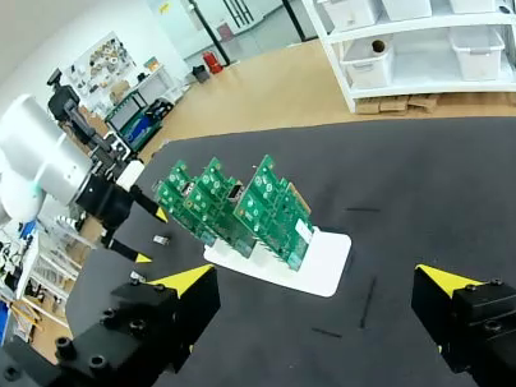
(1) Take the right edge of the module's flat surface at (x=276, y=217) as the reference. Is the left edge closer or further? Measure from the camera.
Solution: Closer
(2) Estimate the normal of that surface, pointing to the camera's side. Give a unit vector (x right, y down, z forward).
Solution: (0.74, 0.05, -0.67)
